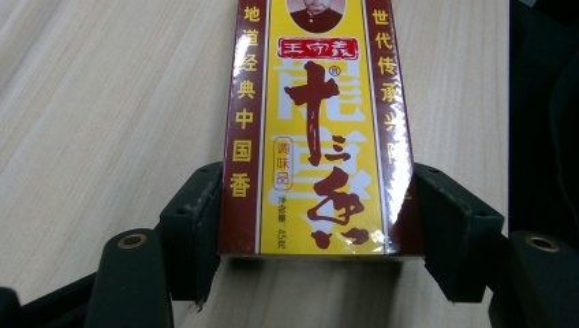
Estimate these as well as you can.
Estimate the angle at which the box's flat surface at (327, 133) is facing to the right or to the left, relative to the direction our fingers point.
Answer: 0 degrees
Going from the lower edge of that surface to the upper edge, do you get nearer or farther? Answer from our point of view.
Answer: Farther
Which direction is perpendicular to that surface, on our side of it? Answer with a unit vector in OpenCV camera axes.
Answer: [0.00, -0.29, -0.96]
